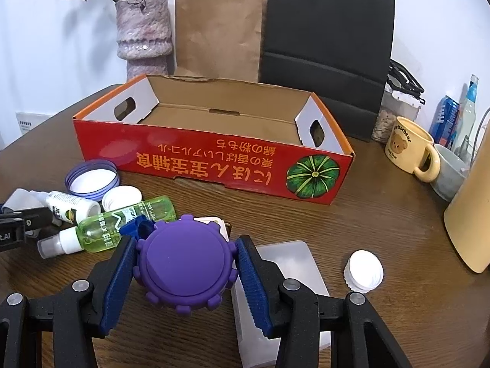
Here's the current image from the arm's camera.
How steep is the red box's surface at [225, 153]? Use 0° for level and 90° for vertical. 87°
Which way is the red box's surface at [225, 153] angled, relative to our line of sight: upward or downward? down
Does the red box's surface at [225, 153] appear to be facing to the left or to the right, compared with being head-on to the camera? left
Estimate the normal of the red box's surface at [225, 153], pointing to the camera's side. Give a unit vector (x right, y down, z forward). [-0.08, 0.66, -0.75]
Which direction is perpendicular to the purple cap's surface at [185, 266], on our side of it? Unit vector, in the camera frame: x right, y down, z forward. [0.15, -0.57, -0.80]
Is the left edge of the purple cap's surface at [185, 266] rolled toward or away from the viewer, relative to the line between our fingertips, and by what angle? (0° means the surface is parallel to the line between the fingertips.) away by 3°
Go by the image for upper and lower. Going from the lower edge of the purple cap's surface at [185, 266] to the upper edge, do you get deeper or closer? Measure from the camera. deeper
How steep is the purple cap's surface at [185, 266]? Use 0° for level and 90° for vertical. 15°
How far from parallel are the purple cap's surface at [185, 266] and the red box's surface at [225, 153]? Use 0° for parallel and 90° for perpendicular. 78°
